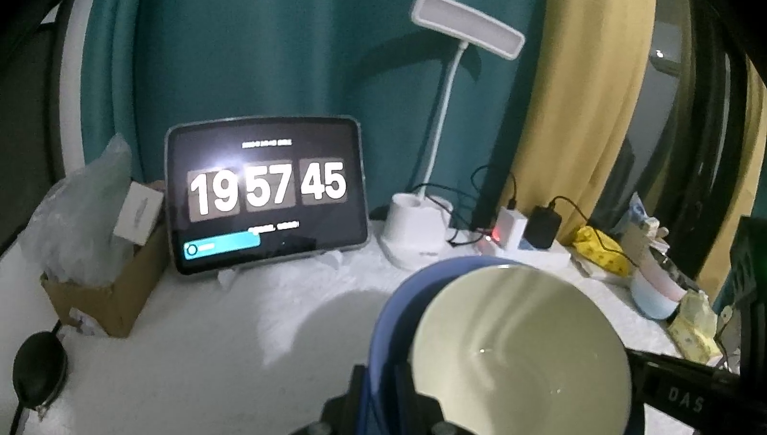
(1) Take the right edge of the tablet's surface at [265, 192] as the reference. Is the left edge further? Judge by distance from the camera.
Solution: no
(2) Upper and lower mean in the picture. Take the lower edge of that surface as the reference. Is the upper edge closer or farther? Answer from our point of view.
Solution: farther
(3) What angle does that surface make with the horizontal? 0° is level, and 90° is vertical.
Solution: 60 degrees
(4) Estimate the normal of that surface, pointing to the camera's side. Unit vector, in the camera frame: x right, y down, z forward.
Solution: [0.52, -0.07, -0.85]
